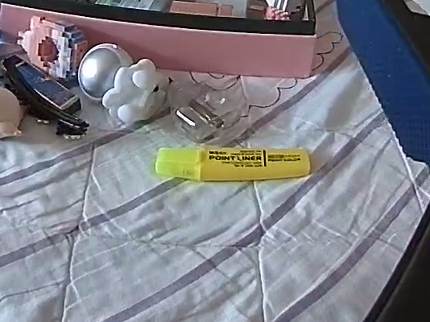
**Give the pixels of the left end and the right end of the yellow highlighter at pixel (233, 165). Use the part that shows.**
(154, 162) and (312, 163)

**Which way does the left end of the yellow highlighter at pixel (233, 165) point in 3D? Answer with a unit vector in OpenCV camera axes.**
(-1.00, -0.04, -0.03)

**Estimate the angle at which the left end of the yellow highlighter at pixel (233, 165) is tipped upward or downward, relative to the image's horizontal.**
0 deg

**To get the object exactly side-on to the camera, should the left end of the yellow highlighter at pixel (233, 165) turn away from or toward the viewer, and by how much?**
turn it away from the viewer by 4 deg

